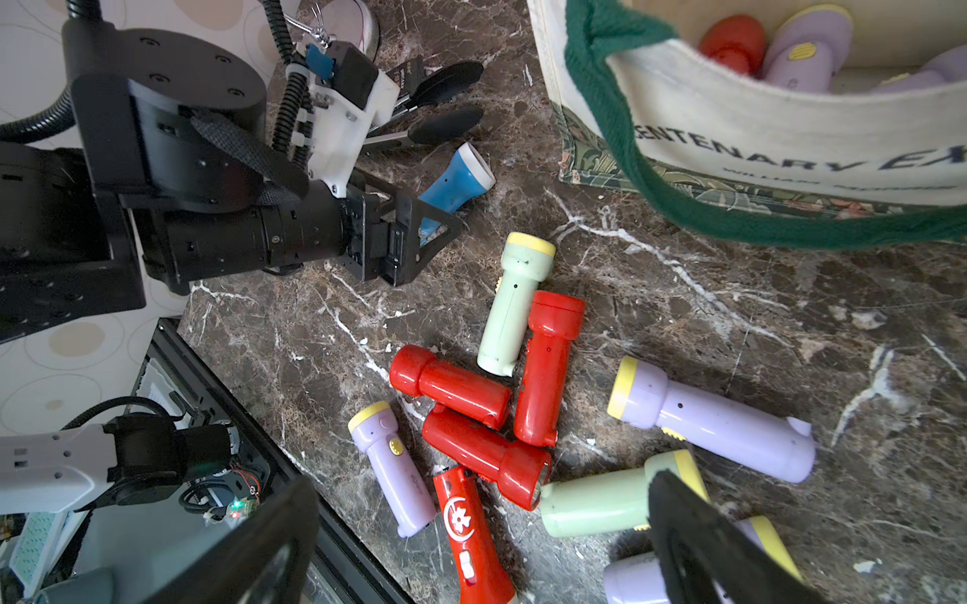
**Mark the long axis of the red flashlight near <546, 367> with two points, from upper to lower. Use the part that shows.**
<560, 294> and <531, 445>

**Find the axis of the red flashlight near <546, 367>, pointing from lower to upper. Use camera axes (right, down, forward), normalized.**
(0.20, -0.98, -0.01)

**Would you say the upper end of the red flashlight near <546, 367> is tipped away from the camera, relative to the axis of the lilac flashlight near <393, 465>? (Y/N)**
N

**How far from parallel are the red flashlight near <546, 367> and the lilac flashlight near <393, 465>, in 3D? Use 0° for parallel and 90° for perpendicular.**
47°

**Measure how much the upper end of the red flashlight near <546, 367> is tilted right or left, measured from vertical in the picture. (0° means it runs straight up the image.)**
11° right

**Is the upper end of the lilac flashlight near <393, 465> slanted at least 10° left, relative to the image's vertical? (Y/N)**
Y

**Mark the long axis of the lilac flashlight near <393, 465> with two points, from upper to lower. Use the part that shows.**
<365, 408> and <422, 528>

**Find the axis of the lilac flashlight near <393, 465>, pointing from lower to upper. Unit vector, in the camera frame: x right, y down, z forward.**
(-0.54, -0.81, 0.25)

